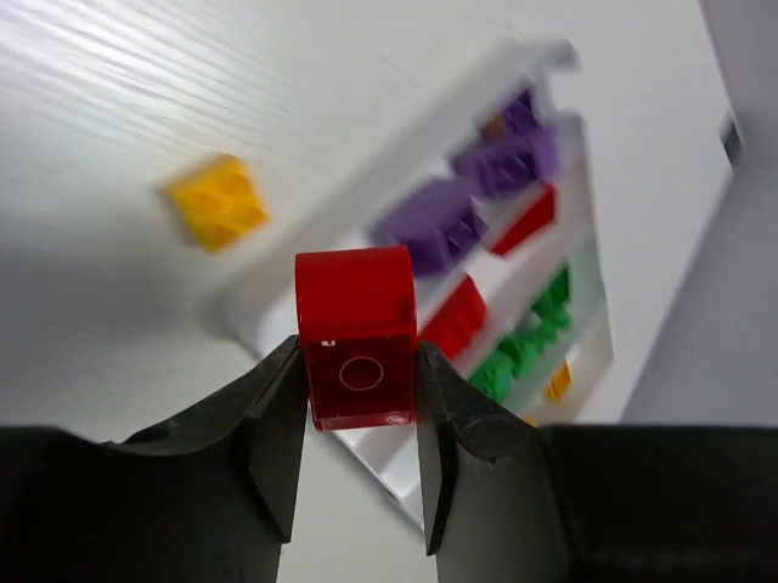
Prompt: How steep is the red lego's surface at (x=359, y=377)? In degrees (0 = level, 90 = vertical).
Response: 35 deg

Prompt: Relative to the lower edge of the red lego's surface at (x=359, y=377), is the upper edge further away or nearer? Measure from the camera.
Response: nearer

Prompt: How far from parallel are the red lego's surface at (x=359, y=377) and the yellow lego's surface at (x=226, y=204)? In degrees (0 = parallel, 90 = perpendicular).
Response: 33 deg

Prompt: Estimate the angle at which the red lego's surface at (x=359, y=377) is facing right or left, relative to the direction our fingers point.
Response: 6 deg right

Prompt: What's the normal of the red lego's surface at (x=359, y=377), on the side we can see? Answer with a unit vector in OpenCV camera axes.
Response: [0.11, 0.54, -0.84]

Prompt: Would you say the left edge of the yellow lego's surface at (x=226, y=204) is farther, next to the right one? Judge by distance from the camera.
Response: nope

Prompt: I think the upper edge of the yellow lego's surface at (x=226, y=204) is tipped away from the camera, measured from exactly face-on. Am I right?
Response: nope

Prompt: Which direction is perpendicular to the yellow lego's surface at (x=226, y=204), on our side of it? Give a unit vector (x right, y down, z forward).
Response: [0.62, 0.33, -0.71]

